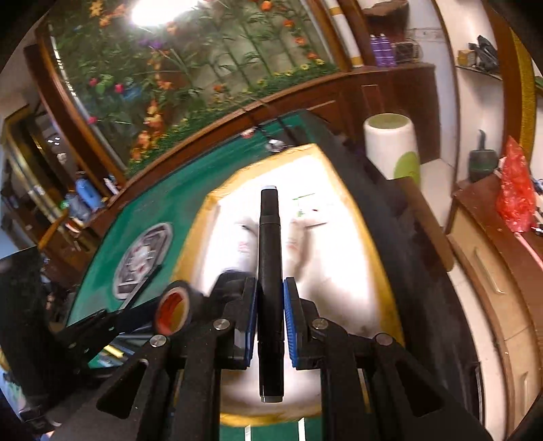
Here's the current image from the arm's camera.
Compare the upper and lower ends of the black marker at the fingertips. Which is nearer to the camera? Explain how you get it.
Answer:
Ends: lower <271, 402>; upper <269, 187>
Axis, upper to lower (right, down, forward): [0.01, 0.83, -0.56]
Result: Lower.
